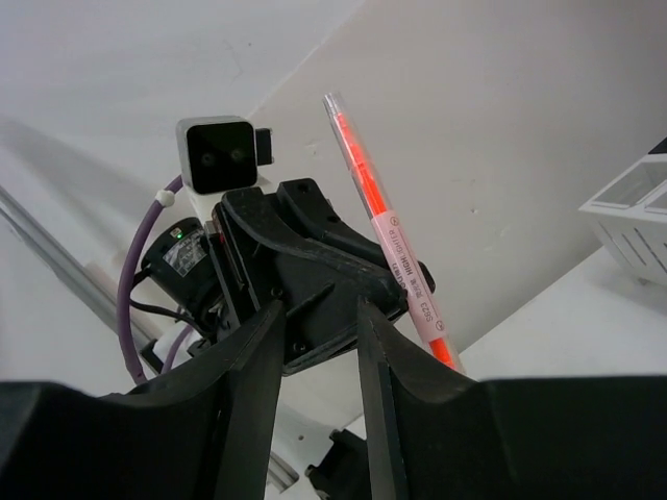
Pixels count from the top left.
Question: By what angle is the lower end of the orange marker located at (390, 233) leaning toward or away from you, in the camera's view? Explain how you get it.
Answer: Ends: lower (451, 375); upper (329, 93)
Axis, upper to lower (right, down, forward): [0.38, 0.92, -0.14]
Result: 8° toward me

